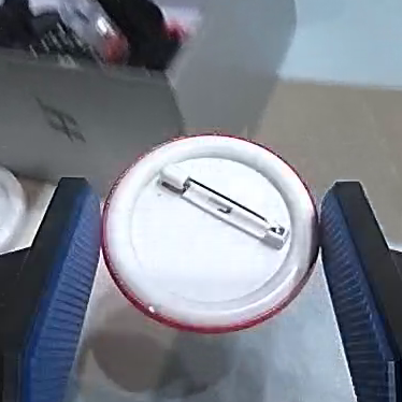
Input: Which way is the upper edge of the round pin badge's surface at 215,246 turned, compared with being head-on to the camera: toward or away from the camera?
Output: Away
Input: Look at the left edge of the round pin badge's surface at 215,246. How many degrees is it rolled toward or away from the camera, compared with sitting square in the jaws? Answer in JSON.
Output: {"direction": "away", "degrees": 2}
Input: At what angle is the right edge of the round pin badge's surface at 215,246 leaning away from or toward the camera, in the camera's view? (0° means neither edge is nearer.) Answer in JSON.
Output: {"direction": "toward", "degrees": 1}
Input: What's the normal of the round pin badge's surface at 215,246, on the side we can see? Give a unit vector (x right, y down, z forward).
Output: (-0.04, -0.36, -0.93)
